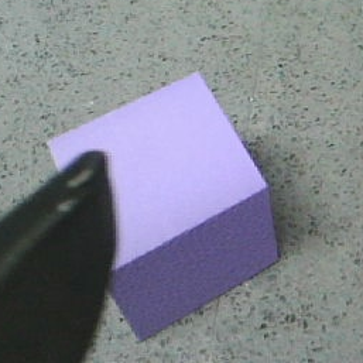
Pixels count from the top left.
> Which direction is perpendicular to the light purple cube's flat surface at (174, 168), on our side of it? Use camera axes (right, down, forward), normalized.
[-0.17, -0.48, -0.86]
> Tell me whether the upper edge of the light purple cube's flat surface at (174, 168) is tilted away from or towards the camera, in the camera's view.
Away.
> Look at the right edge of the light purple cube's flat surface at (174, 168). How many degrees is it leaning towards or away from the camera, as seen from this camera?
Towards by 12°.
